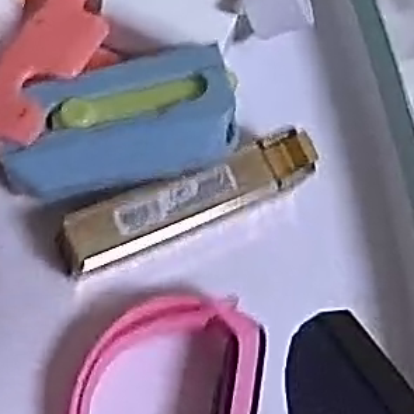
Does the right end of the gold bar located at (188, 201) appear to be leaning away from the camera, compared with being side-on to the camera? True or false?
True

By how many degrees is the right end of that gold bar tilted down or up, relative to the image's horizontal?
22° up

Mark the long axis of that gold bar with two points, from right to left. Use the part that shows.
(315, 147) and (59, 251)

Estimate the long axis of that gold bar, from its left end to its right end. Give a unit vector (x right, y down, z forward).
[0.86, -0.34, 0.37]

